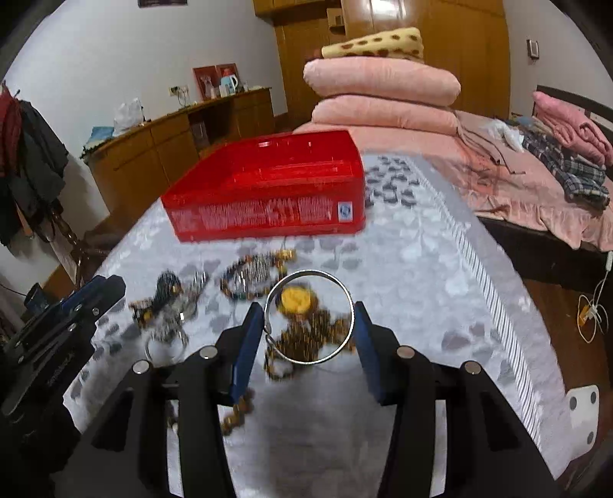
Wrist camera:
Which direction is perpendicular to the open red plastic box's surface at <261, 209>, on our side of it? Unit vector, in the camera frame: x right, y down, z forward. x=-0.08, y=0.65, z=-0.76
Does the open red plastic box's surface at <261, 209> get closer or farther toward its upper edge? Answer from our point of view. closer
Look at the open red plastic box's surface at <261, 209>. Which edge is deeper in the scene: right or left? left
